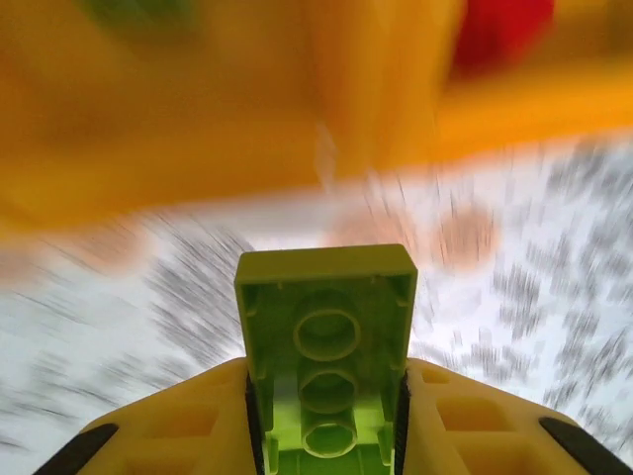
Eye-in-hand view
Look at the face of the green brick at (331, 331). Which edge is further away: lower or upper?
Lower.

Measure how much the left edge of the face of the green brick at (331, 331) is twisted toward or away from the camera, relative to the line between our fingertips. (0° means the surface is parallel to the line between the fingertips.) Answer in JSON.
{"direction": "toward", "degrees": 2}

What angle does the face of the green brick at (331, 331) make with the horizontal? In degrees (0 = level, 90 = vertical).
13 deg.

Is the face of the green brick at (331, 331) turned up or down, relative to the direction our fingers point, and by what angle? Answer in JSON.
{"direction": "none", "degrees": 0}

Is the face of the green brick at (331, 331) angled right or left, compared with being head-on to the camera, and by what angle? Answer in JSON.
{"direction": "right", "degrees": 4}

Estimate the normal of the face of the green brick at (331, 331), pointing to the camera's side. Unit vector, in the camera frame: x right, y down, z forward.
[0.03, 0.44, -0.90]

